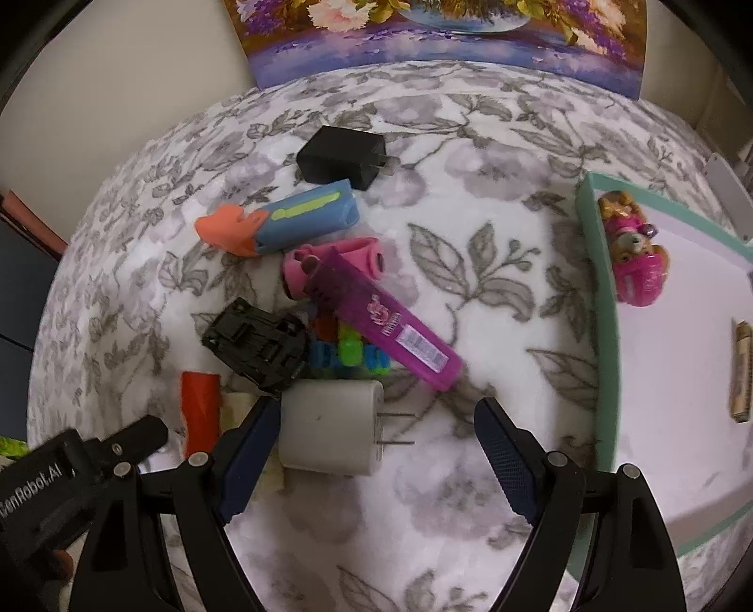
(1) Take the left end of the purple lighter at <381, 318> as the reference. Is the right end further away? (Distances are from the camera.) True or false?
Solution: True.
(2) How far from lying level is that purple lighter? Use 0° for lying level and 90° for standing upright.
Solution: 42°.
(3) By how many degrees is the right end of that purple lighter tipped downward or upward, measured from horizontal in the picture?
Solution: 39° down.
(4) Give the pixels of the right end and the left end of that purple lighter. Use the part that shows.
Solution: <456, 380> and <305, 258>
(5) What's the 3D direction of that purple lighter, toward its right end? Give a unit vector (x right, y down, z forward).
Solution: [0.72, 0.60, 0.34]
